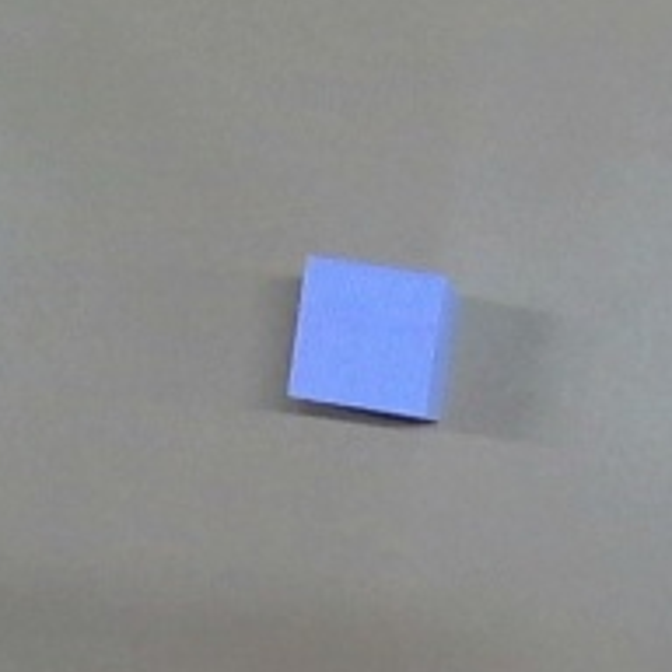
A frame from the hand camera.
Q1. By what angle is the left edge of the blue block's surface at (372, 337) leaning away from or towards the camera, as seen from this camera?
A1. 8 degrees away

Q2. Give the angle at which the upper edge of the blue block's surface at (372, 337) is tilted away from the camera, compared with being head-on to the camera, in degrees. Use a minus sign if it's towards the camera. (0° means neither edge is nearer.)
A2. 4

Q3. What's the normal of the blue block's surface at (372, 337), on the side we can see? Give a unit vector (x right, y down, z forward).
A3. x=-0.16, y=-0.07, z=-0.98

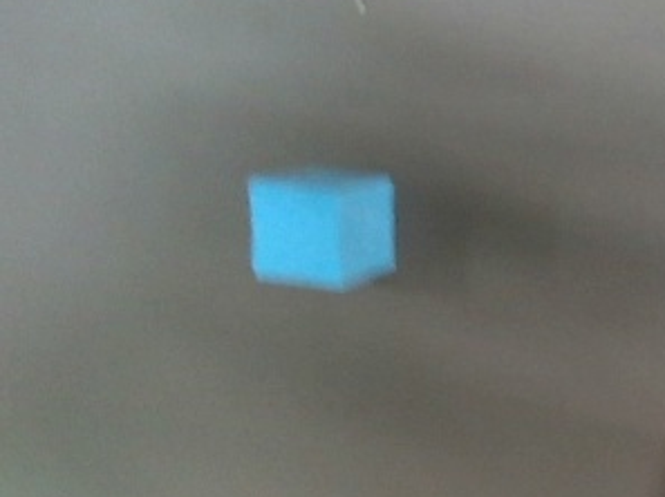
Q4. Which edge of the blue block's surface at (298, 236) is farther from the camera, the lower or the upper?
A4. lower

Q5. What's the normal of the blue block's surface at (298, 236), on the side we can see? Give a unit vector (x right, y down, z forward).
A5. x=-0.51, y=0.25, z=-0.82

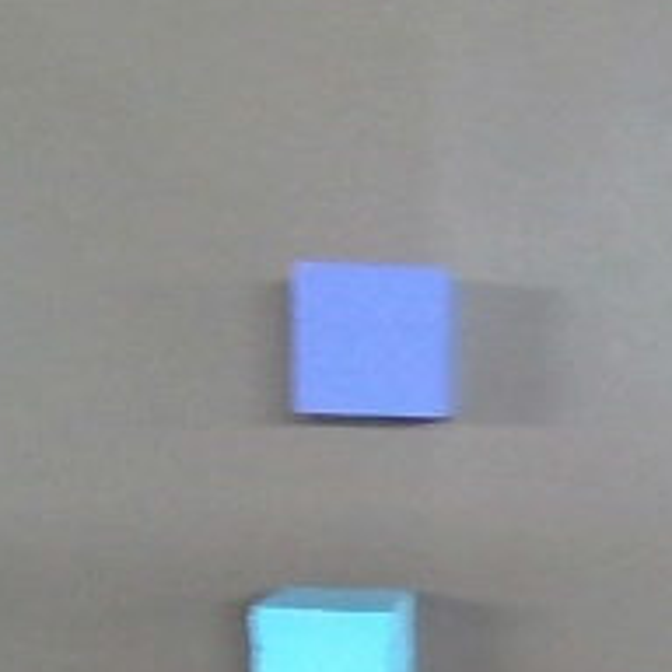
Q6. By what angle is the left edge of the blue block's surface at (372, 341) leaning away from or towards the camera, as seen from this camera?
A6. 7 degrees away

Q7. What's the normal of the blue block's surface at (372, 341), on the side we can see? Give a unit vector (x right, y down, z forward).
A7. x=-0.15, y=-0.01, z=-0.99

